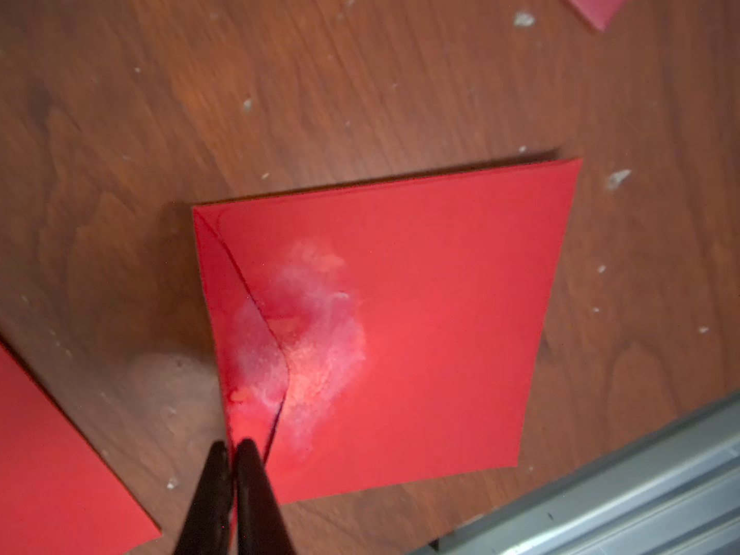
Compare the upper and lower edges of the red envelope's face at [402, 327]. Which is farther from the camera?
lower
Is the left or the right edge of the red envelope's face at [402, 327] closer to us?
left
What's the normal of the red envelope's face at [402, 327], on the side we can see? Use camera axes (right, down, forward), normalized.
[0.42, 0.37, -0.83]
